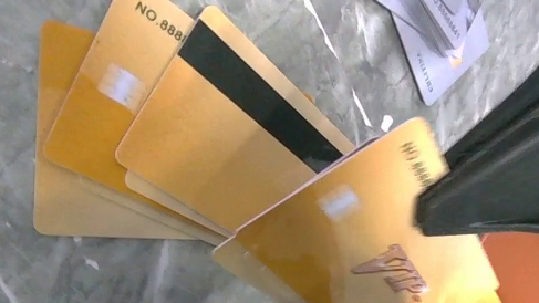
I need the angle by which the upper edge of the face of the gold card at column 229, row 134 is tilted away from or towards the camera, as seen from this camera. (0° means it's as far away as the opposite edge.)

0°.

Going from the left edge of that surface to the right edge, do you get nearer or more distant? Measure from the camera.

More distant.

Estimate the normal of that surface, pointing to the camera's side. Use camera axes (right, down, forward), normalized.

(0.54, 0.02, -0.84)

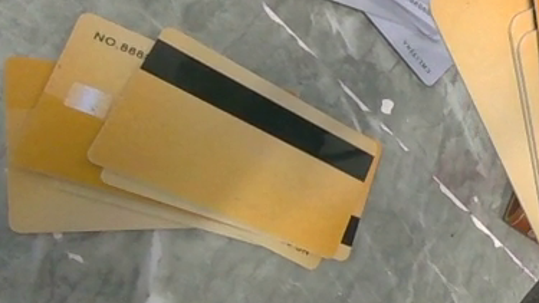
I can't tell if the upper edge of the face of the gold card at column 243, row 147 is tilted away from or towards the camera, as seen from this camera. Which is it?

Away.

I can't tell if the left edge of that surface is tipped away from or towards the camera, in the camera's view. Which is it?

Towards.

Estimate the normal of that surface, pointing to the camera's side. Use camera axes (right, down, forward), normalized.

(0.34, -0.20, -0.92)

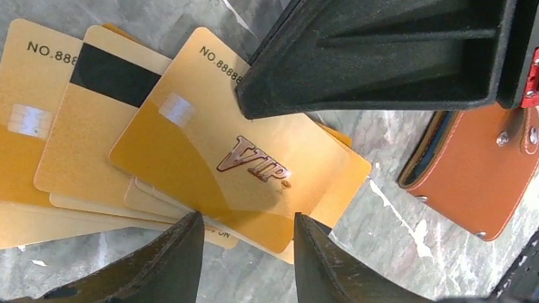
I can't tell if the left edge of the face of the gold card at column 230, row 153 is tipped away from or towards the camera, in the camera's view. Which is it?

Towards.

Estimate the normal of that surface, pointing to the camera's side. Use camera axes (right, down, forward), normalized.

(0.45, 0.25, -0.86)

